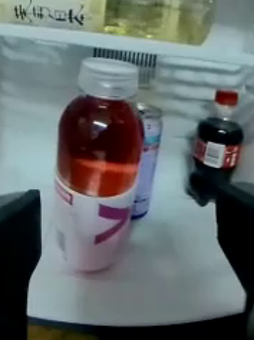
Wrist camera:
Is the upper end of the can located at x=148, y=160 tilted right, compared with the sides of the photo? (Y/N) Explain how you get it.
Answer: Ends: upper x=156, y=104; lower x=139, y=219
Result: Y
